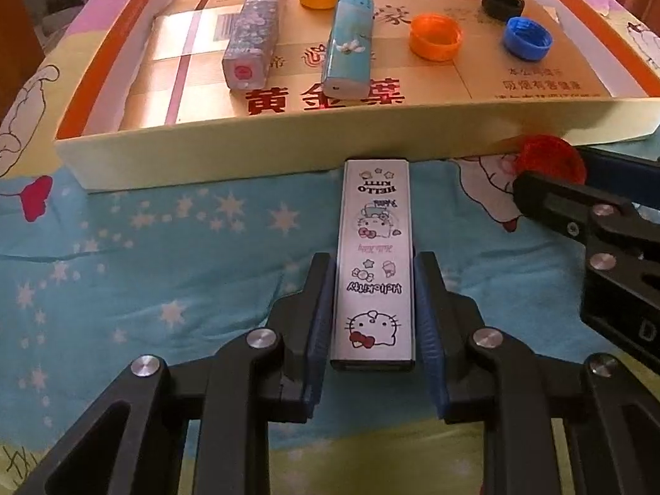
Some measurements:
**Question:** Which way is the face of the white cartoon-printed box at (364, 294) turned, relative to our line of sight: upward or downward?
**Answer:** Upward.

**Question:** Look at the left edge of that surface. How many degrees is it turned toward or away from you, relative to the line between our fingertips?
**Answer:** 2° toward me.

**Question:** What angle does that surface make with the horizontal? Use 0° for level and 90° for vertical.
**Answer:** 2°.

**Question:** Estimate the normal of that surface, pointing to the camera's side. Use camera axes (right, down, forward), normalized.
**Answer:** [-0.04, -0.45, -0.89]

